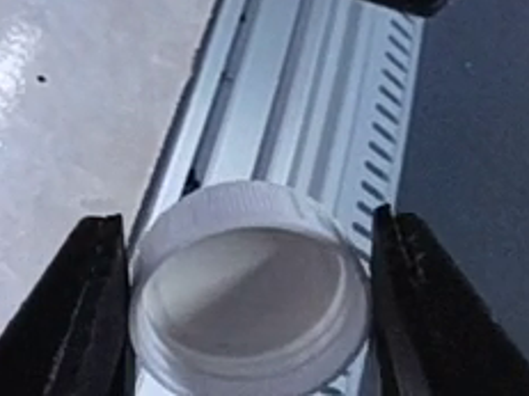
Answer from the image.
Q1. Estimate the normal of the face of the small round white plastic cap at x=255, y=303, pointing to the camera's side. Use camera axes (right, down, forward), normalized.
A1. (0.14, 0.45, -0.88)

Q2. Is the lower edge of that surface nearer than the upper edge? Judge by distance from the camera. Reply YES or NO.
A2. NO

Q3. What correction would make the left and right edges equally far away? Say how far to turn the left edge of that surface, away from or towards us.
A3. Turn it away from us by 9 degrees.

